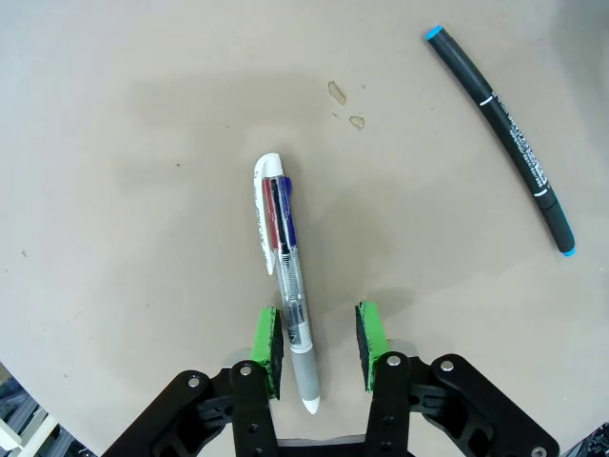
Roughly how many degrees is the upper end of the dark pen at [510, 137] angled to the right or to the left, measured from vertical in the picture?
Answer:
31 degrees left
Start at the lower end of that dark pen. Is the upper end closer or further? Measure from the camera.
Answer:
closer
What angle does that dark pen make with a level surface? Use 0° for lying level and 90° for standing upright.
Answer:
1 degree
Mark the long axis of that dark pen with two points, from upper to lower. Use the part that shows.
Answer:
[432, 29] and [569, 256]
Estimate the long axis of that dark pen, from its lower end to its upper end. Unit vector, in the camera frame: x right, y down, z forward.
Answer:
(-0.68, -0.69, -0.24)
